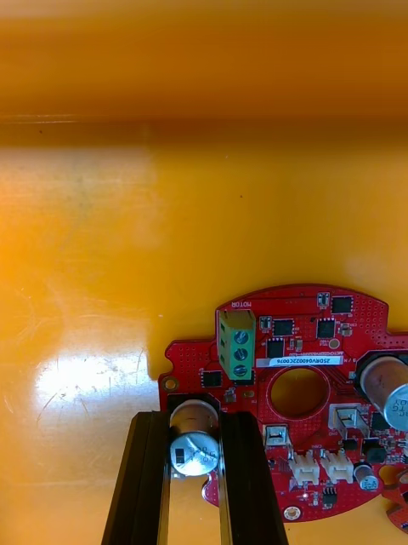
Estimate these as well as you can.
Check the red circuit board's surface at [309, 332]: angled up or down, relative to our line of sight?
down
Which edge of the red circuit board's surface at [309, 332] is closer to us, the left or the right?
left
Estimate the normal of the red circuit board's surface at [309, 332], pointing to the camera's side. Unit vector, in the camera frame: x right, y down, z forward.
[0.08, 0.21, -0.97]
